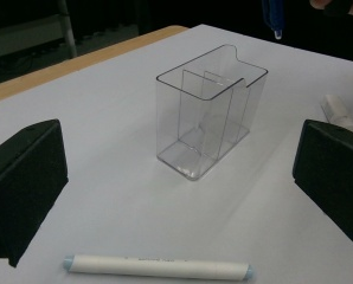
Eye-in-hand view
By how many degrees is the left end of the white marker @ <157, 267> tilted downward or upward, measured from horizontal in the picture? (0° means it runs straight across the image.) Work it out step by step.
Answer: Ends: left <63, 264>; right <252, 269>
Result: 2 deg up
